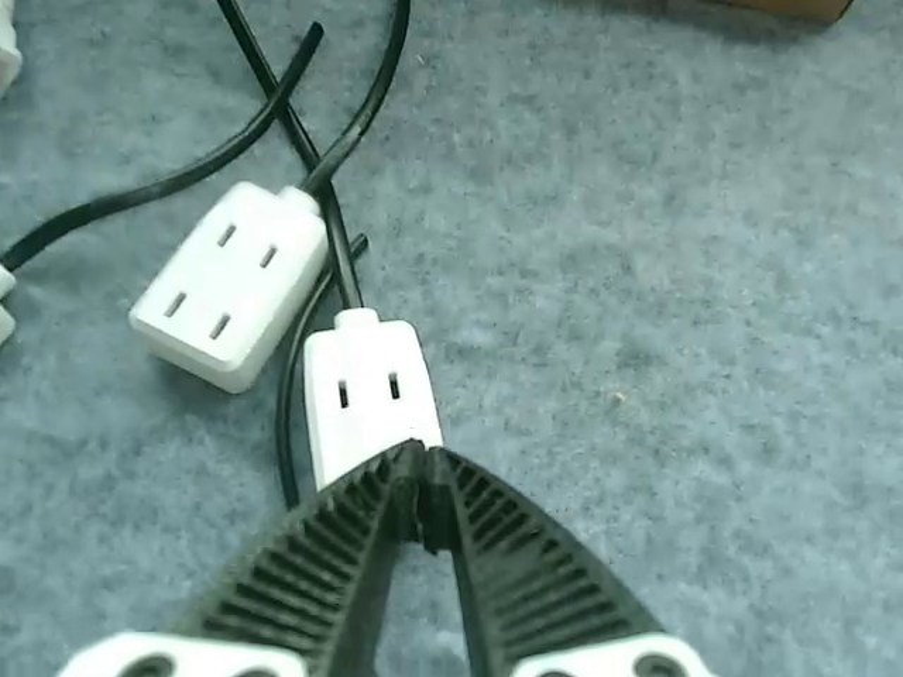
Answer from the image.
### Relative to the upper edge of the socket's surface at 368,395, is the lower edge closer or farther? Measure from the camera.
closer

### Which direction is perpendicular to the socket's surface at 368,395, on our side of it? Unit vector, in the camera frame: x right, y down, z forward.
x=0.09, y=-0.46, z=-0.88

